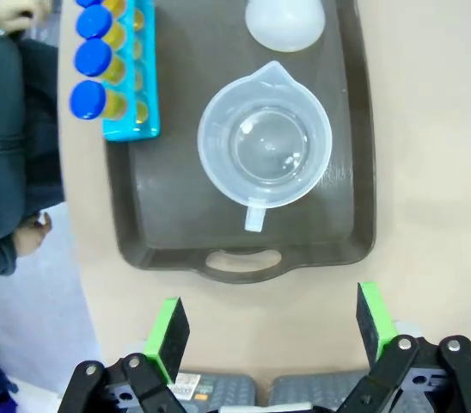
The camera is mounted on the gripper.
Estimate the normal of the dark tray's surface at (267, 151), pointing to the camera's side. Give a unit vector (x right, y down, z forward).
x=-0.14, y=0.17, z=-0.98
